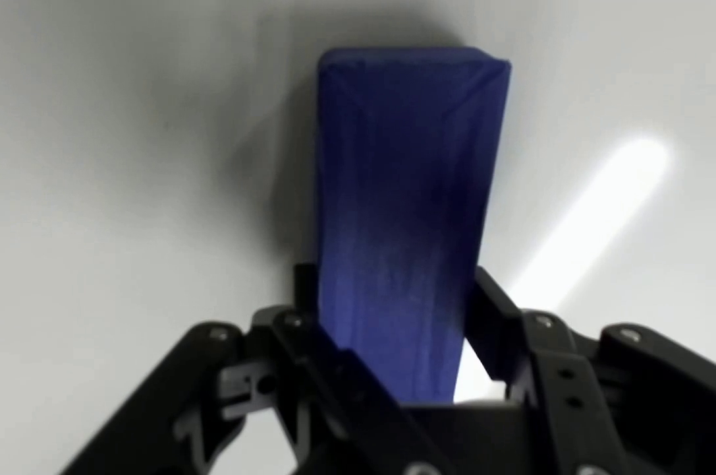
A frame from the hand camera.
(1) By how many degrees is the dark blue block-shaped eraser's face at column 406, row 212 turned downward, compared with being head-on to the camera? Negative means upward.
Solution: 19
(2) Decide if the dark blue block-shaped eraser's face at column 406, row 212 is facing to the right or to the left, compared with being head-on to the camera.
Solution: right
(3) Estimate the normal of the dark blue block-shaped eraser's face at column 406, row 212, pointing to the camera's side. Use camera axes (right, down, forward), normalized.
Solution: x=0.10, y=0.37, z=-0.92
